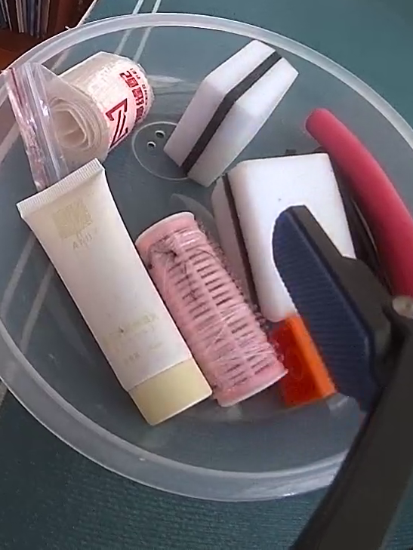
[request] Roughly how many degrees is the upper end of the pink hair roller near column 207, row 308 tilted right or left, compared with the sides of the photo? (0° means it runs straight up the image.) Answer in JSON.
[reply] {"direction": "left", "degrees": 29}
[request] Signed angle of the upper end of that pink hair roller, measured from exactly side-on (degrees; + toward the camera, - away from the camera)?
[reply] -7
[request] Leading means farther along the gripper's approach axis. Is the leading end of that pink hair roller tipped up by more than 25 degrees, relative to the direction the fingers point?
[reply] yes
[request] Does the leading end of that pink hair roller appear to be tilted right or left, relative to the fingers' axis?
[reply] left
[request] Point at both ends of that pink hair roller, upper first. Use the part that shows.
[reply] column 159, row 221 and column 255, row 395
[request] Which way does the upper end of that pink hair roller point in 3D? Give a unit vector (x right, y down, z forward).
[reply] x=-0.48, y=-0.86, z=0.17
